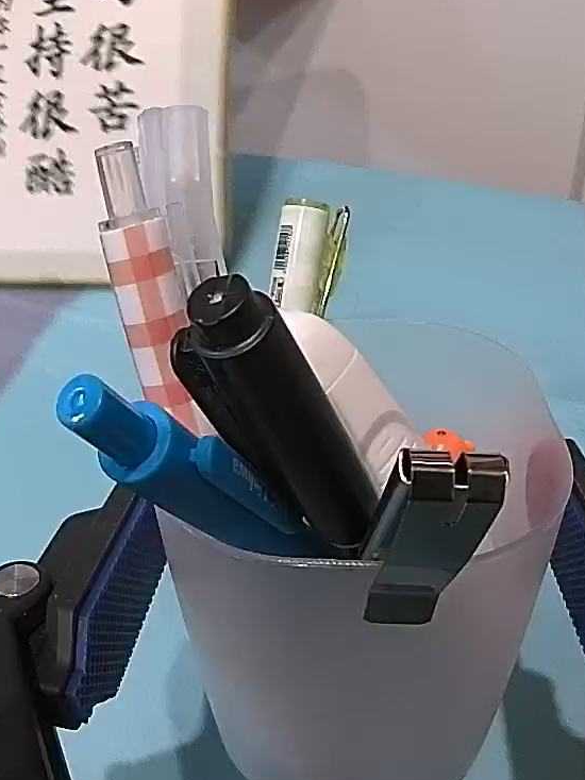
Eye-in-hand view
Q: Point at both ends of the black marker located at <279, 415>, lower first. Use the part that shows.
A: <370, 538> and <192, 288>
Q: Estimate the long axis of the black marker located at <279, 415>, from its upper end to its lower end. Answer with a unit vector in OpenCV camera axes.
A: (0.50, 0.74, 0.46)
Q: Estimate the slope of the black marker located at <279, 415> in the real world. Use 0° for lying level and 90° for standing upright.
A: 60°
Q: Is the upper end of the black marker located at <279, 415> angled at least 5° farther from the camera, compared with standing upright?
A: yes
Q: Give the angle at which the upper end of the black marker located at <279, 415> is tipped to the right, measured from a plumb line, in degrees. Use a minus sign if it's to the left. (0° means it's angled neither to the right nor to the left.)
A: -27
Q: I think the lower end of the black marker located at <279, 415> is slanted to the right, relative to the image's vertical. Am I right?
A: yes
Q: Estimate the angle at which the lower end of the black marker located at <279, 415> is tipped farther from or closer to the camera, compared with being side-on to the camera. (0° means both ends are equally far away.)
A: 30° farther
